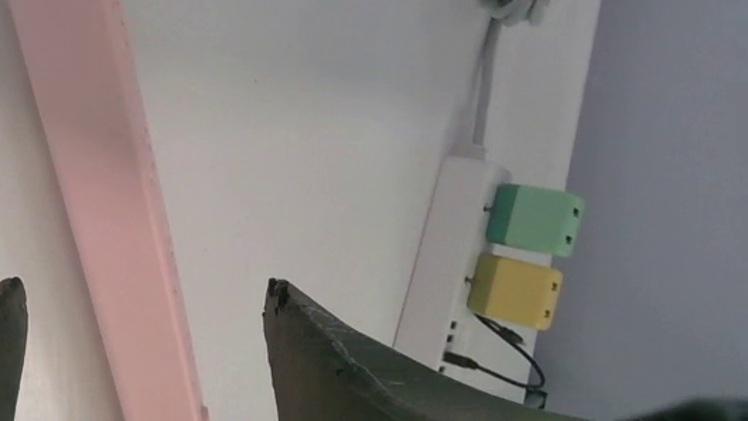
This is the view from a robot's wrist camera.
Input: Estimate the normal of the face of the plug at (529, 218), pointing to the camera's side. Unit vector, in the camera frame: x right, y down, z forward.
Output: (-0.43, -0.16, -0.89)
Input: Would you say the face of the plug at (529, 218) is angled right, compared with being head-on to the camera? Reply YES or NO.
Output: NO
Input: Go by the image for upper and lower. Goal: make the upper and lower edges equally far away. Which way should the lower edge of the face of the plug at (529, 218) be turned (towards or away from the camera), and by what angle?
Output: Turn it away from the camera by 9°
